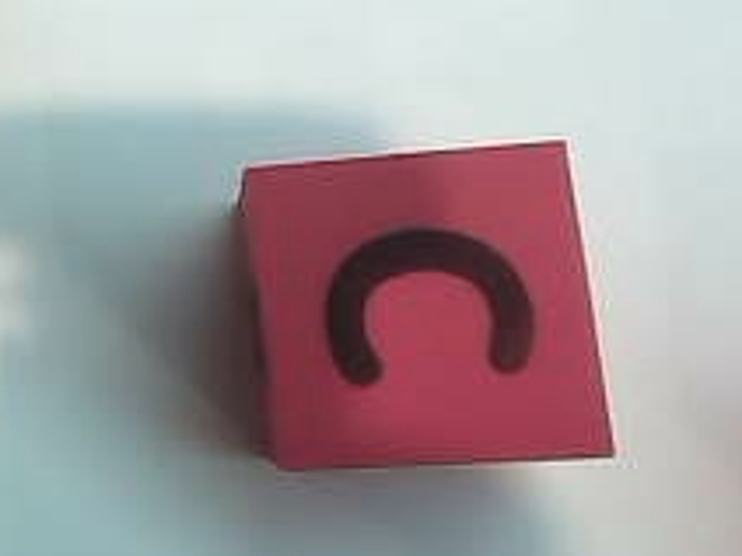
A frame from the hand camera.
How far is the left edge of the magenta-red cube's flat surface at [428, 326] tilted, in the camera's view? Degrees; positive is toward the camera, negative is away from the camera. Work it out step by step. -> Normal (right, down, forward): (0.10, -0.06, -0.99)
Result: 8
